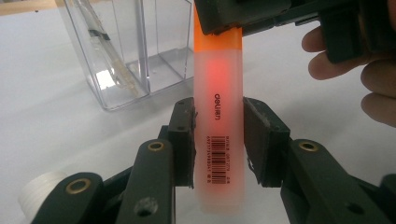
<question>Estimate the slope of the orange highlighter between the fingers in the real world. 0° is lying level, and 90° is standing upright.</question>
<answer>40 degrees</answer>
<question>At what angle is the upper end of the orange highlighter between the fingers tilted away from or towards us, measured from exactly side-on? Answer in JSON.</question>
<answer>{"direction": "away", "degrees": 2}</answer>
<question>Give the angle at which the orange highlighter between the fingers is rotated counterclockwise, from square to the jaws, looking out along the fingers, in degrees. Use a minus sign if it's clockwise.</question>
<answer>0</answer>
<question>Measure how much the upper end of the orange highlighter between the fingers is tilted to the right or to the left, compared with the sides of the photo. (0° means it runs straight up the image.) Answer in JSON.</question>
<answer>{"direction": "none", "degrees": 0}</answer>
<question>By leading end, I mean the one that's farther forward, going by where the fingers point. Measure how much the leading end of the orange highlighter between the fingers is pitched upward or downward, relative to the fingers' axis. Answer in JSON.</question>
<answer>{"direction": "up", "degrees": 71}</answer>
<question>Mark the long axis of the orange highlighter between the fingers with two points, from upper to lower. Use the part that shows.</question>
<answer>(219, 8) and (220, 213)</answer>
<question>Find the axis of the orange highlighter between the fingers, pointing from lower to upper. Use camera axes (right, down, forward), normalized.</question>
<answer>[0.00, -1.00, 0.03]</answer>
